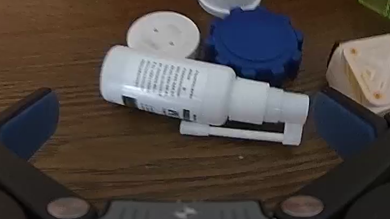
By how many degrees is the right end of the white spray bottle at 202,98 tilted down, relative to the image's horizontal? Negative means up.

16

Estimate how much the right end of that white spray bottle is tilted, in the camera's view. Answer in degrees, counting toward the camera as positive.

-4

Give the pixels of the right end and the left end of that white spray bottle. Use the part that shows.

305,126 and 101,66

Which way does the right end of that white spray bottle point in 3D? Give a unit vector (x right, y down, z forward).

x=0.96, y=0.29, z=0.05

